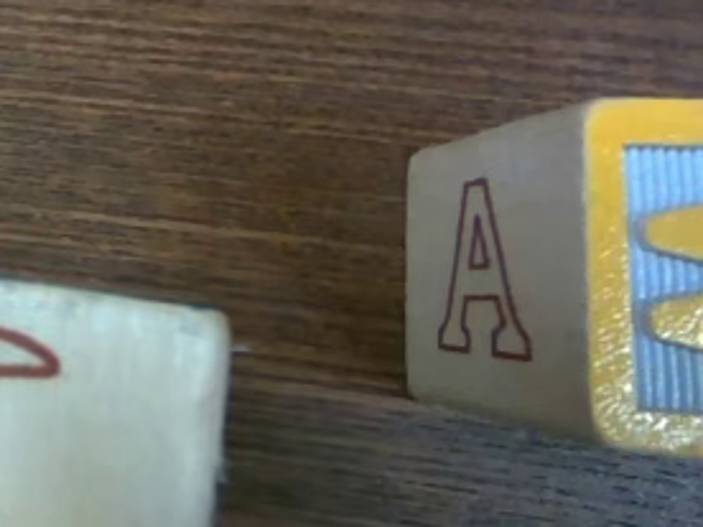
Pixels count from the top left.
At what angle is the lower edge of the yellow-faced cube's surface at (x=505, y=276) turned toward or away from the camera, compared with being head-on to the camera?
4° toward
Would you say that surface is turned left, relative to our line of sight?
yes
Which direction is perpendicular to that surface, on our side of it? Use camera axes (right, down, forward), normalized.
(-0.92, -0.04, -0.39)
